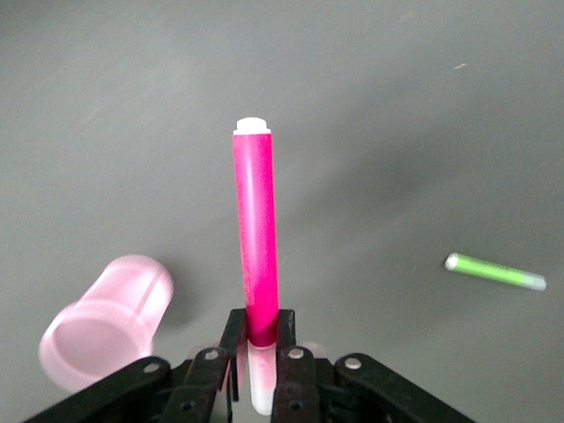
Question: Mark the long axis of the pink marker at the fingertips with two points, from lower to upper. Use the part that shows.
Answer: (266, 414) and (252, 117)

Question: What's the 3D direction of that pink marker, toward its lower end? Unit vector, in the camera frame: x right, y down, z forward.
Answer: x=0.03, y=0.97, z=0.24

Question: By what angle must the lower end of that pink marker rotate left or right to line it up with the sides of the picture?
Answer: turn it left by 3°

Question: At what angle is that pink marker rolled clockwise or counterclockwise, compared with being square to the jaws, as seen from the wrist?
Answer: 0°

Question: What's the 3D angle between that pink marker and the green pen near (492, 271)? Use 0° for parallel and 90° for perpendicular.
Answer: 73°

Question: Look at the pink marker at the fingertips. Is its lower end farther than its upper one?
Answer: yes

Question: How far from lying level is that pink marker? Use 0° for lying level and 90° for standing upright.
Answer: 4°

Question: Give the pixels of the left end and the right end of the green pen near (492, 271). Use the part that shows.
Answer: (445, 259) and (546, 285)

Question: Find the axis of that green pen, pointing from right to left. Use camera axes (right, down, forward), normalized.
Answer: x=-0.96, y=-0.24, z=-0.15

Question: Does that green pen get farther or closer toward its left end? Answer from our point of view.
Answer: closer

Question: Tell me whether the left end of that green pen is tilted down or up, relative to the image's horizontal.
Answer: up

